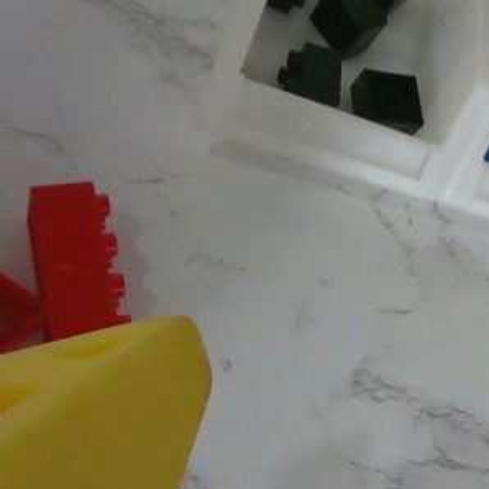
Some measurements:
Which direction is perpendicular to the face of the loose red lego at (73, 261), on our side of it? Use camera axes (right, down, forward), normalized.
x=0.21, y=-0.34, z=-0.92
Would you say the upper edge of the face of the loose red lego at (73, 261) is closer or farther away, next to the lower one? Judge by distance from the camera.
farther away
